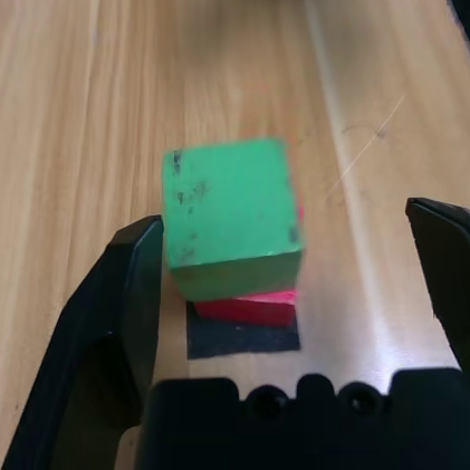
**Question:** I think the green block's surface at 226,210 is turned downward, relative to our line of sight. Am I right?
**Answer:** No.

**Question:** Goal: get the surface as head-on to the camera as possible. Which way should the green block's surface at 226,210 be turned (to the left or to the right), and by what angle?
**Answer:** Turn it 4° right.

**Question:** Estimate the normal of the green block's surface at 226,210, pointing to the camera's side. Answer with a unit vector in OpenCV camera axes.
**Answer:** (-0.04, -0.37, -0.93)

